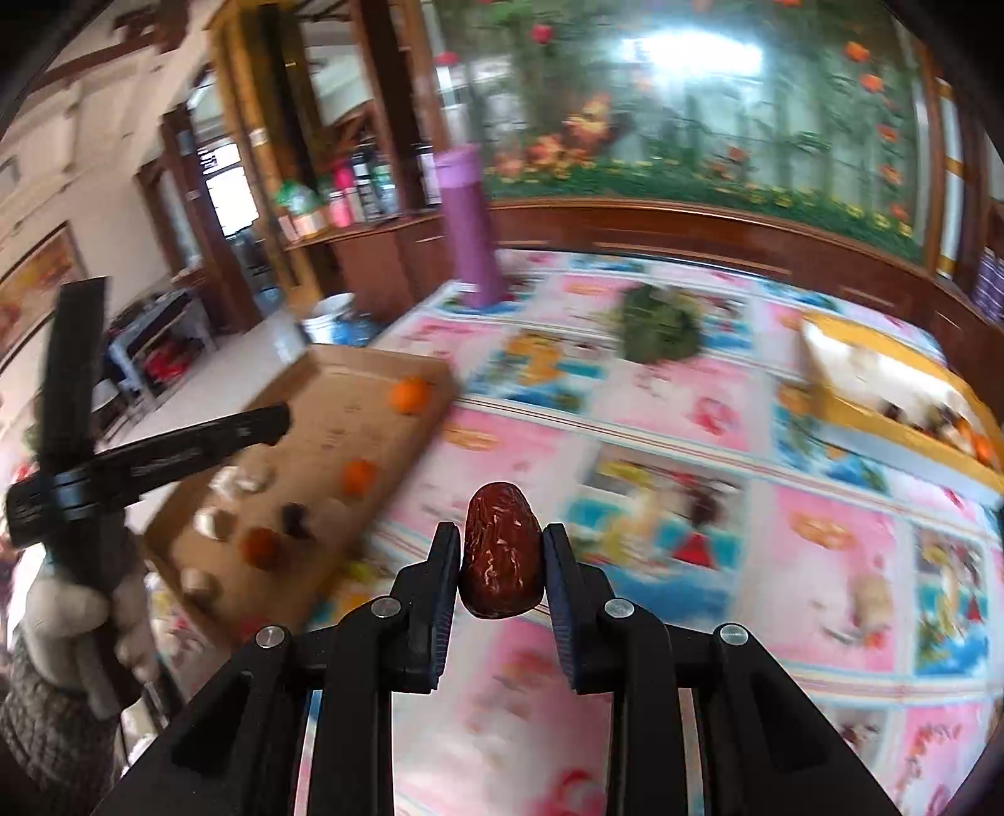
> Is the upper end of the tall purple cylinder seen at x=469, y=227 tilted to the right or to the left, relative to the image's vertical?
left
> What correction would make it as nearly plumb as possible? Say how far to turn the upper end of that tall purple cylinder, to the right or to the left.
turn it right by 1°
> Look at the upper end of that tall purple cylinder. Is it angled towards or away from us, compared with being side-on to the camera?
towards
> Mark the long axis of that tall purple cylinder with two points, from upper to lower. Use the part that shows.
x=450, y=148 and x=487, y=307
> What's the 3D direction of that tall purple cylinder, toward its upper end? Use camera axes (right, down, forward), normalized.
(-0.18, -0.76, -0.63)
